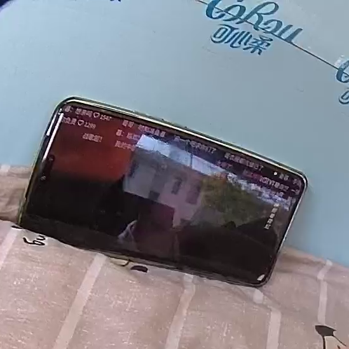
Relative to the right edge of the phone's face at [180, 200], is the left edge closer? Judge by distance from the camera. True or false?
true

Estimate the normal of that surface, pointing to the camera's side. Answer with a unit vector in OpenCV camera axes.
[0.22, -0.02, -0.98]

